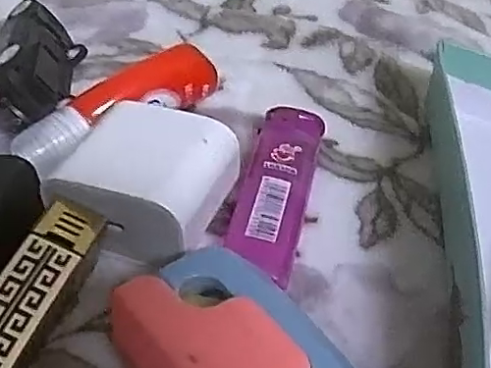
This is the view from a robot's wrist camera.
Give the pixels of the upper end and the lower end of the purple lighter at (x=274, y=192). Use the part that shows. (x=293, y=107) and (x=252, y=278)
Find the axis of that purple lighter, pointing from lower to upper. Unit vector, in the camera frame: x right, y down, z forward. (0.20, -0.65, 0.74)
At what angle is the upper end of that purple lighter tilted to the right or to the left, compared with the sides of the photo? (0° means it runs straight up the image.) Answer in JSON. {"direction": "right", "degrees": 13}
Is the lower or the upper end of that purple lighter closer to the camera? the lower end
